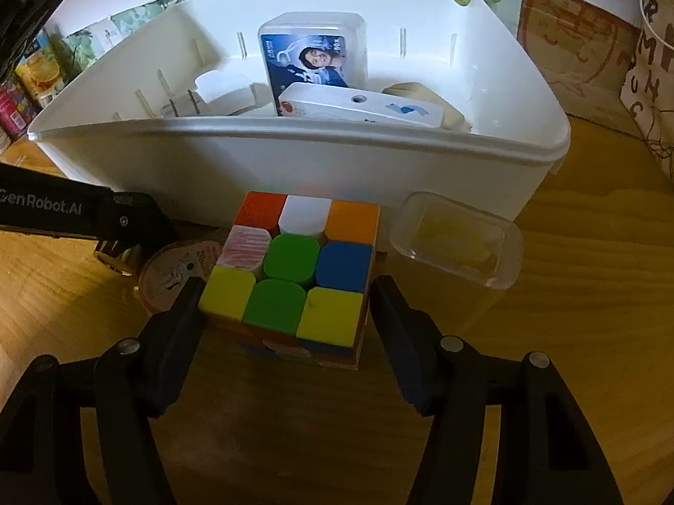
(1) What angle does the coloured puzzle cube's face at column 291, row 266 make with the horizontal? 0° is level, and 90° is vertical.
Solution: 1°
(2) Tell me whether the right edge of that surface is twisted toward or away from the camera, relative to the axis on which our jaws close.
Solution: Toward
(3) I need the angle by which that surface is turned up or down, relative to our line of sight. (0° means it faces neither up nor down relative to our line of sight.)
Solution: Up by 29°
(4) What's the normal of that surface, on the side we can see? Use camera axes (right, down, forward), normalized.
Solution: (-0.06, -0.51, -0.86)
